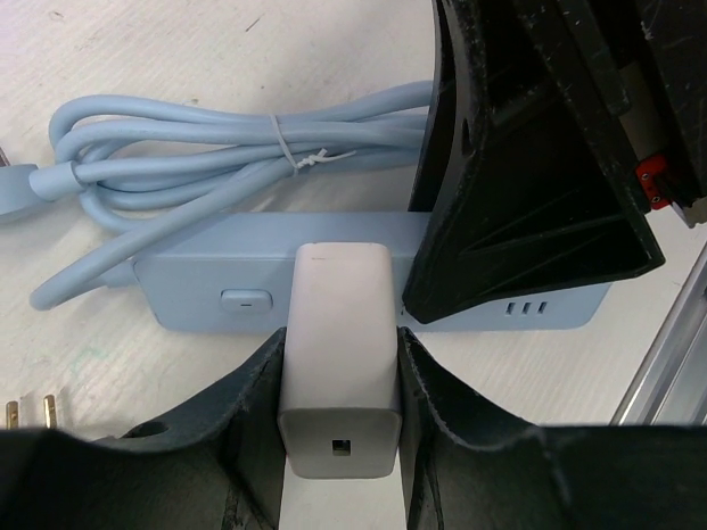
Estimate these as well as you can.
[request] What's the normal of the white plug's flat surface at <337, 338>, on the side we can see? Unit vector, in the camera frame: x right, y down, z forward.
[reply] [0.02, -0.61, -0.79]
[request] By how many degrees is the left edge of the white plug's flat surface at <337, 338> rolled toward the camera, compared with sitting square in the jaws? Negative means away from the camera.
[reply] 2
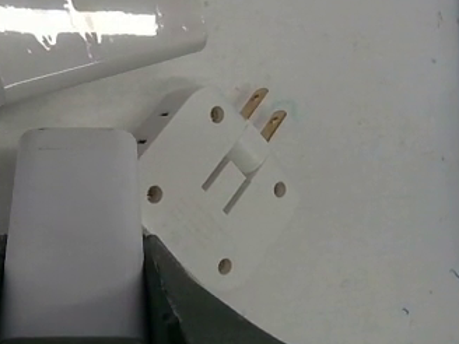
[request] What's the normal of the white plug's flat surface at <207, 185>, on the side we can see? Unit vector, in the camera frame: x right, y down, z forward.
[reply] [0.63, 0.10, -0.77]
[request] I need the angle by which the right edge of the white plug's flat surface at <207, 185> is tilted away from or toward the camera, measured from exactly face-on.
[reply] Away from the camera by 37 degrees
